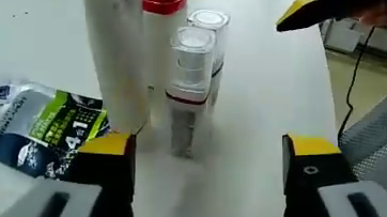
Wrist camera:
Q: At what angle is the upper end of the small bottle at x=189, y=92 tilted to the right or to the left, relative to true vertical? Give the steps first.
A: Ends: upper x=198, y=27; lower x=180, y=156
Axis, lower to upper (right, down, forward): (0.12, -0.72, -0.68)
Up: (0.08, -0.67, -0.74)
Result: 2 degrees right
